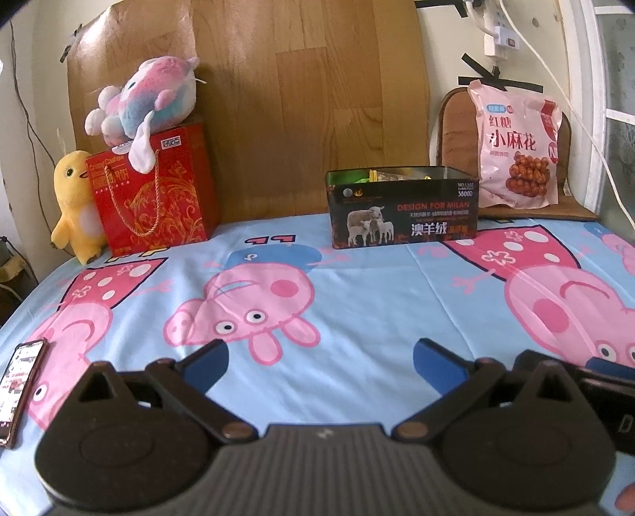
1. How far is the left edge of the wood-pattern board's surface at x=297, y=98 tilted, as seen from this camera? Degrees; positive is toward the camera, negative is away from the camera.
-4
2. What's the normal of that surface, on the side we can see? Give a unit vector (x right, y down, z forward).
(-0.01, 0.47, -0.88)
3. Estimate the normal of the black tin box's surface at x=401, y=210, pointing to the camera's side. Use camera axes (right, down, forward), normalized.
(-0.01, 0.42, -0.91)
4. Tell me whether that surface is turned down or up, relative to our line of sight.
Down.
